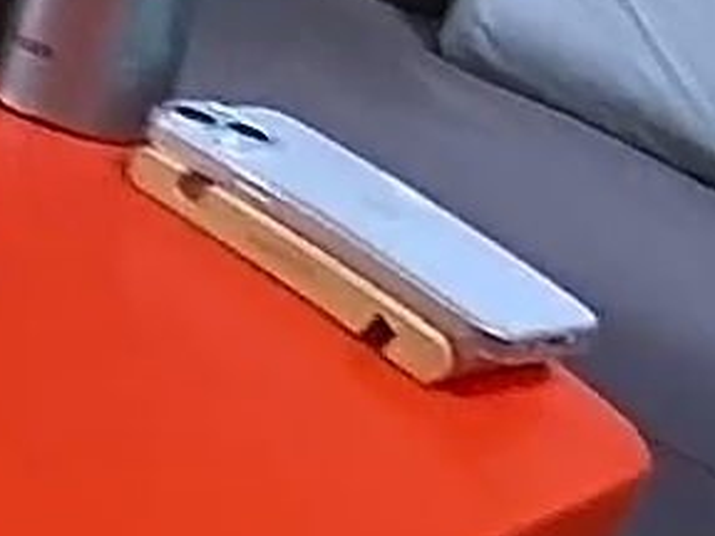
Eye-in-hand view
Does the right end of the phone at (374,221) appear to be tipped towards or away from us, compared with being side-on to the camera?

Towards us

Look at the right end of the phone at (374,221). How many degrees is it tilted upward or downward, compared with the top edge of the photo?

Downward by 31°

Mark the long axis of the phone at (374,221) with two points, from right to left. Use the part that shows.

(579,353) and (161,103)

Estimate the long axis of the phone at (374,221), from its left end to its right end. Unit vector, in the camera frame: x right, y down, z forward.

(0.80, 0.48, -0.36)

